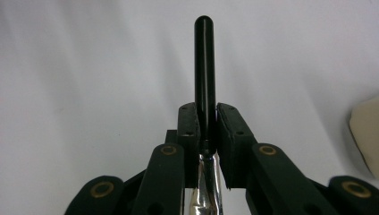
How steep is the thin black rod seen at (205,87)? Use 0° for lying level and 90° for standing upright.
6 deg
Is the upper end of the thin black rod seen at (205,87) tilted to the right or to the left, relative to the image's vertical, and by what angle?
To the left by 3 deg
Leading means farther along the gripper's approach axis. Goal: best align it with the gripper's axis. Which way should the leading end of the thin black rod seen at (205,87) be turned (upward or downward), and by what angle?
Turn it downward by 70 deg
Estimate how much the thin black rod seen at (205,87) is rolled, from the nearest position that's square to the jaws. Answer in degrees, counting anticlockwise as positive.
3
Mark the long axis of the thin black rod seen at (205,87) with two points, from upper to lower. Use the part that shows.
(201,16) and (208,153)
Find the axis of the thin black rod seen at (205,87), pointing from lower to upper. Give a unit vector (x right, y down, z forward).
(-0.04, -1.00, 0.04)
